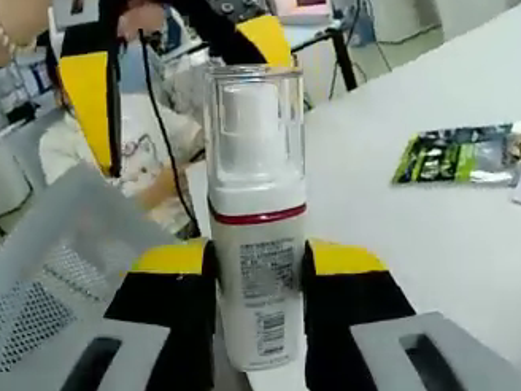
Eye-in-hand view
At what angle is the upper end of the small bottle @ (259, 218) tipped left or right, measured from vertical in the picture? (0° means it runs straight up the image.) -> 3 deg left.
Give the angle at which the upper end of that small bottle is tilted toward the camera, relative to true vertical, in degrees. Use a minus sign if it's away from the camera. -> -7
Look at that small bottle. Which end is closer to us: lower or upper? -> The upper end.
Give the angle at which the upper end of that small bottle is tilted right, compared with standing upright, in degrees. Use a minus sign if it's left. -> 20
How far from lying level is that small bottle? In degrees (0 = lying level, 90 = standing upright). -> 69 deg.
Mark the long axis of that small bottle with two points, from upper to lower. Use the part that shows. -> (250, 65) and (269, 368)
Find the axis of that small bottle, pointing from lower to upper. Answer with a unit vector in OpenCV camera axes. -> x=-0.05, y=-0.94, z=-0.35
